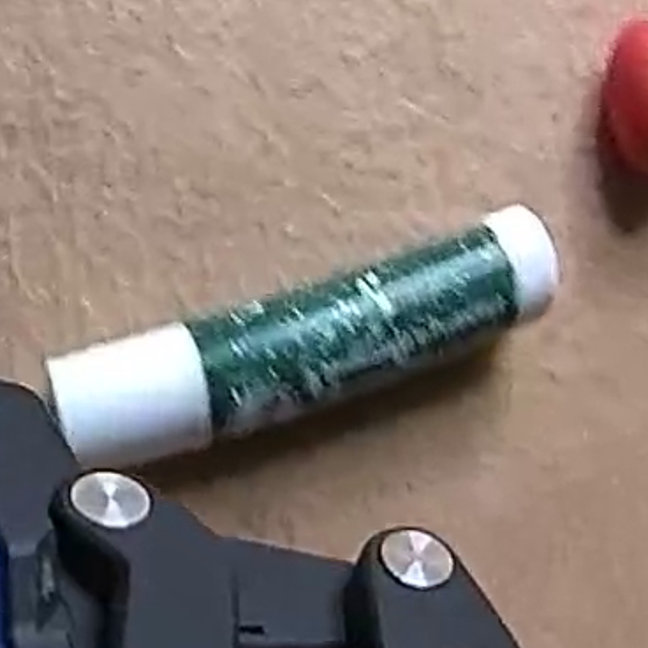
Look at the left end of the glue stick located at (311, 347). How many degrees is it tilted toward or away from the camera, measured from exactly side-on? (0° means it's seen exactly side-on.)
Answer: 19 deg toward
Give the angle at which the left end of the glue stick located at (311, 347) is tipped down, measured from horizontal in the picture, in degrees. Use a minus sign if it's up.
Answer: 18
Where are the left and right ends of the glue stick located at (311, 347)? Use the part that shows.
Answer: (56, 419) and (556, 254)
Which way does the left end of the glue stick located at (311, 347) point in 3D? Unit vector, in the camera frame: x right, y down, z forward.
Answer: (-0.91, 0.25, -0.32)
